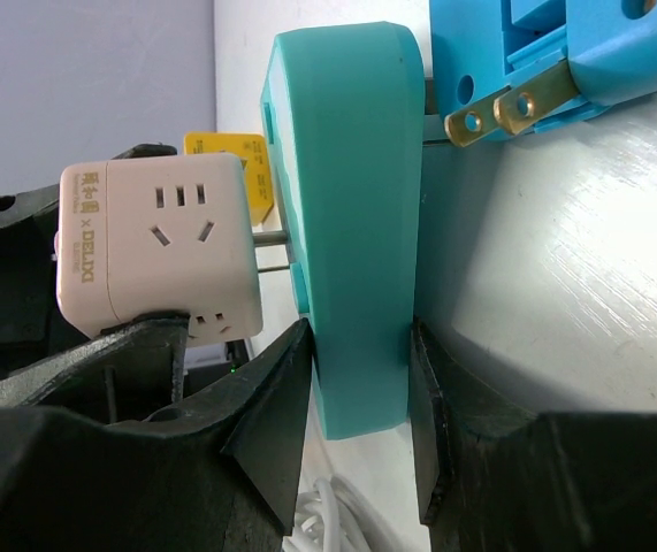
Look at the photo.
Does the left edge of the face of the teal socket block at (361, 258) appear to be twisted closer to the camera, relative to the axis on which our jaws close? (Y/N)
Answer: Y
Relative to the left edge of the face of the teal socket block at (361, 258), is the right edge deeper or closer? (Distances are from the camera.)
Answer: Deeper
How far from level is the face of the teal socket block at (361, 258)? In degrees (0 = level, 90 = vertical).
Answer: 79 deg
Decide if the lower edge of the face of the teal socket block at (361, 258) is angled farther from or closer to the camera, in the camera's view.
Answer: Farther
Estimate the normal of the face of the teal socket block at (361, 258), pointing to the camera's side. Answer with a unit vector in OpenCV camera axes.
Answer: [0.12, 0.53, -0.84]
